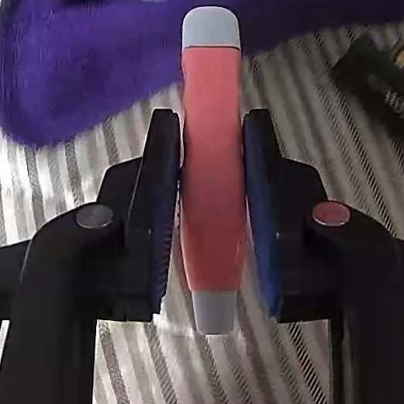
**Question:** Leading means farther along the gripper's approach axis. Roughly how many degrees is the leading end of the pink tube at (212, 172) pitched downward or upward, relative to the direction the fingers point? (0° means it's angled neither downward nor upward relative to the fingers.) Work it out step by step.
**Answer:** Ends: upper (209, 7); lower (215, 334)
Axis, lower to upper (right, down, forward): x=-0.01, y=-1.00, z=0.06
Fingers: x=0.00, y=-0.64, z=0.77
Result: 47° upward

